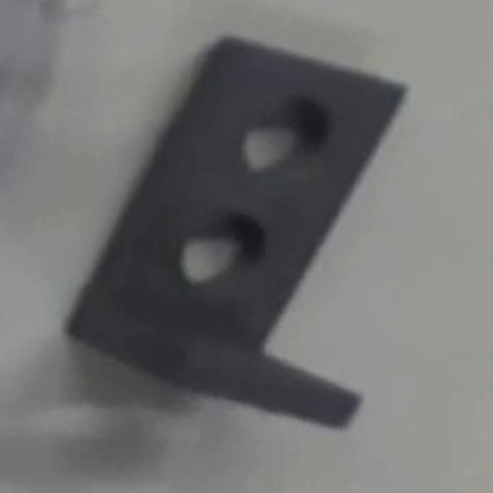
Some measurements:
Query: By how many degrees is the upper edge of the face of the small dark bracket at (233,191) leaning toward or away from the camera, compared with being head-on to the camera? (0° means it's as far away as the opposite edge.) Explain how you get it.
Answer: Normal (right, down, forward): (0.45, 0.14, -0.88)
Result: Toward by 7 deg.
